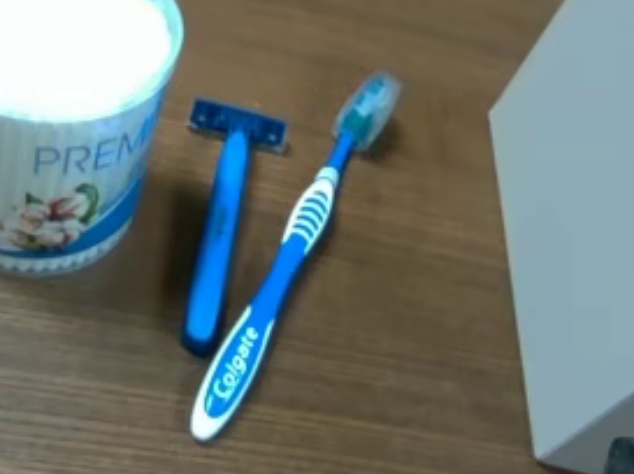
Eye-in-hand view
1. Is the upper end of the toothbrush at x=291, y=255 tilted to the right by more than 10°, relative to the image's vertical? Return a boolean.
True
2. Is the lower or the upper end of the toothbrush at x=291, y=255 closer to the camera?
The lower end
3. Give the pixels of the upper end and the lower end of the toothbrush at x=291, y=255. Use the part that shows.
x=383, y=72 and x=198, y=440
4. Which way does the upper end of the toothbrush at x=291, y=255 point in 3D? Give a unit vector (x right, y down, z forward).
(0.32, -0.67, 0.67)
